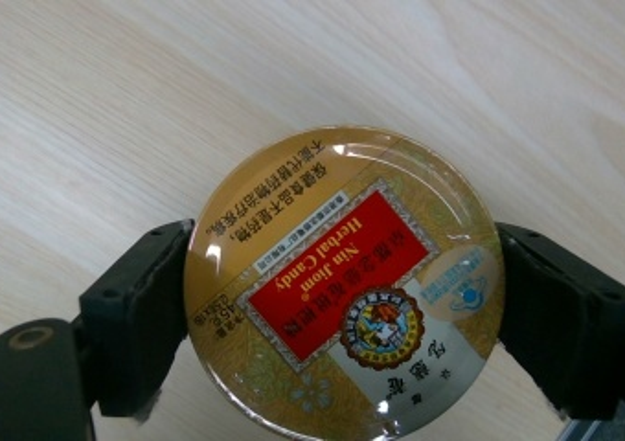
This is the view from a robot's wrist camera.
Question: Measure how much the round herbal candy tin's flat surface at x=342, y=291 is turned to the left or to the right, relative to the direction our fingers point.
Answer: To the right by 1°

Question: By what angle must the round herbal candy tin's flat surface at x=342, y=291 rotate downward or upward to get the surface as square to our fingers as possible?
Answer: Turn it downward by 19°

